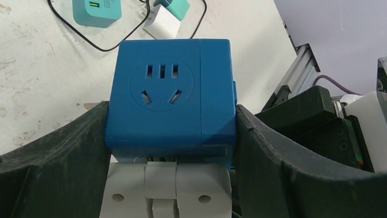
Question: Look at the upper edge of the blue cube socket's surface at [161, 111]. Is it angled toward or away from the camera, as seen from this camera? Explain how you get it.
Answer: Normal (right, down, forward): x=-0.01, y=-0.40, z=-0.92
Result: away

